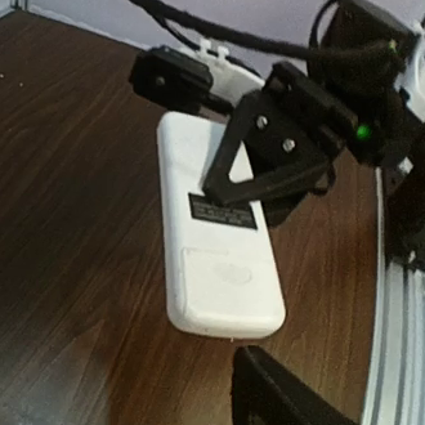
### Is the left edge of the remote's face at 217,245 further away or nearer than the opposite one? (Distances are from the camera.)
Nearer

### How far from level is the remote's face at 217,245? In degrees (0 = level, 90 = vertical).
5°

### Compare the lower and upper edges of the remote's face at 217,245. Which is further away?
Upper

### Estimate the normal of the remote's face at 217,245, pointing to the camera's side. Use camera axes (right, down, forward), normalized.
(0.39, -0.61, -0.69)

